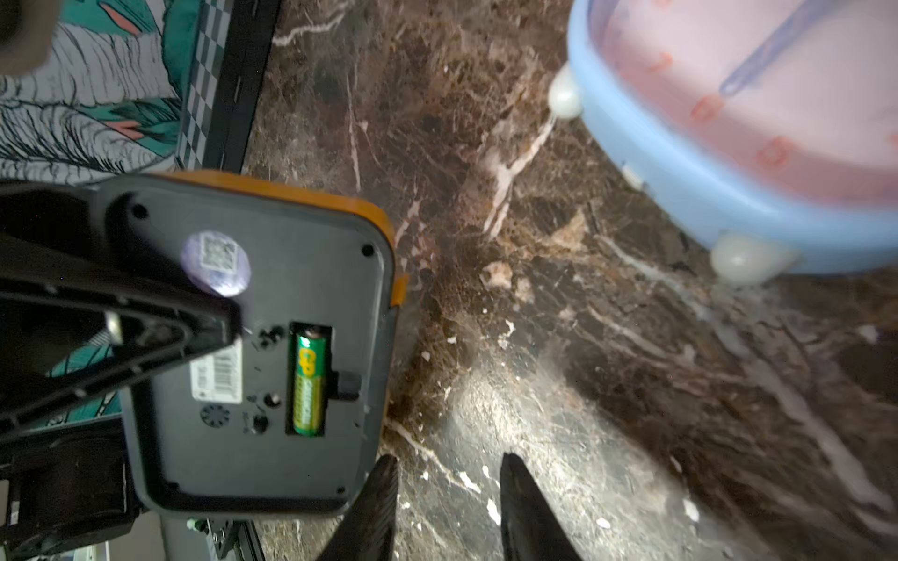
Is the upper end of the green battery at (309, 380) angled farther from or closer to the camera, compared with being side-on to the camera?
closer to the camera
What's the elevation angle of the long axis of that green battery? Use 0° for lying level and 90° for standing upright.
9 degrees
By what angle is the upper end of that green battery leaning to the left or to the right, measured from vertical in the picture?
to the right by 3 degrees
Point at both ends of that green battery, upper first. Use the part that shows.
(312, 327) and (306, 437)
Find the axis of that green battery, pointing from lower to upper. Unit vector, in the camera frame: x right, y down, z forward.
x=0.20, y=-0.93, z=-0.30
